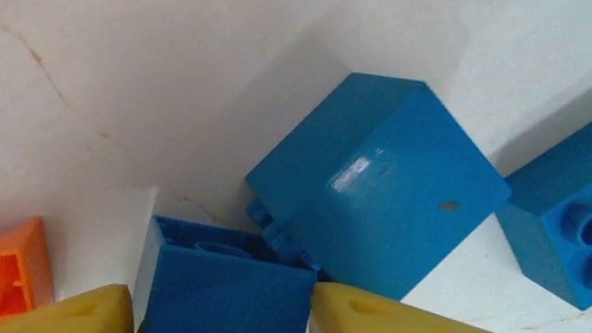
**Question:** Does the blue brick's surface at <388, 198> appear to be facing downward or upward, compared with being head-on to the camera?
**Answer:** Down.

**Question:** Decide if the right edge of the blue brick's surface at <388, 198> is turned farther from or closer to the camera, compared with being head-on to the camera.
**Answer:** Farther.

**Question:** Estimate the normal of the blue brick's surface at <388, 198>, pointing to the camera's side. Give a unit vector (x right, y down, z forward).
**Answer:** [0.28, 0.24, -0.93]

